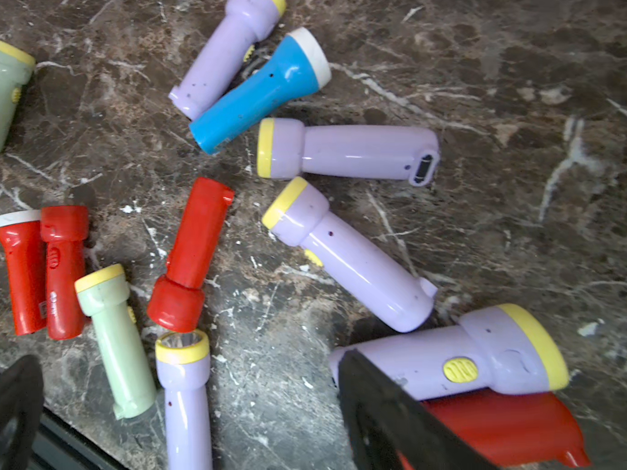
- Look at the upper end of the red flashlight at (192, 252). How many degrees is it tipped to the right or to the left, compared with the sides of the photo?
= right by 17 degrees
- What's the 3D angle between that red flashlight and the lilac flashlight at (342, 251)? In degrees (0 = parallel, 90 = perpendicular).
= 66 degrees
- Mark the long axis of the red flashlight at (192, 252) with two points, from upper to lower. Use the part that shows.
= (214, 180) and (169, 329)
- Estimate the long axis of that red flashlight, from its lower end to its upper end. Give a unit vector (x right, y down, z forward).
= x=0.28, y=-0.95, z=0.09
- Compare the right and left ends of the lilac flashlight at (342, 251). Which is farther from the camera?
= right
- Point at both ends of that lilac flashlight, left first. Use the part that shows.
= (279, 195) and (421, 322)
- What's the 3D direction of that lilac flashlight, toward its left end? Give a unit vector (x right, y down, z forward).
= x=-0.73, y=-0.66, z=-0.16
